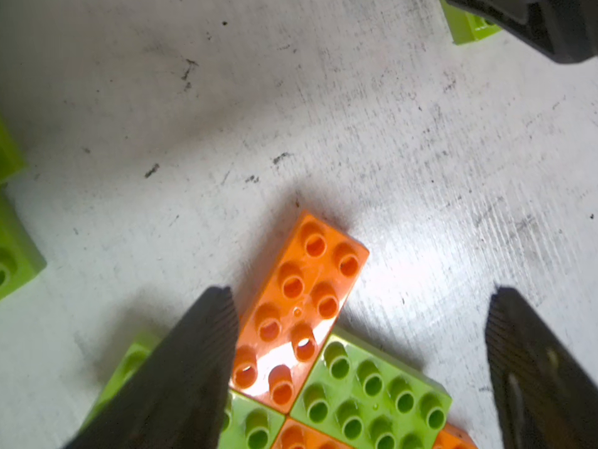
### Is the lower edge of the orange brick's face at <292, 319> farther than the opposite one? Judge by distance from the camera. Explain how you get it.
Normal (right, down, forward): (0.06, 0.22, -0.97)
Result: Yes

